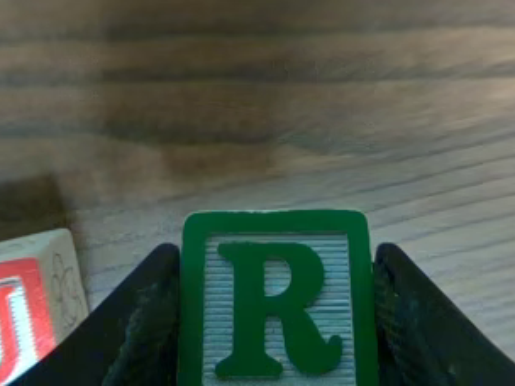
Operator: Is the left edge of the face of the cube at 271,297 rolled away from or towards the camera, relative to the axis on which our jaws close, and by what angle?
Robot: 0°.
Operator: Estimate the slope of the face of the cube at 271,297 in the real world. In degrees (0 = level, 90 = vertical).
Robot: 24°.
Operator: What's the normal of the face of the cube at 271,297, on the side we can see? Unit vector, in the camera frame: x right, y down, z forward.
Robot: (-0.01, -0.28, -0.96)
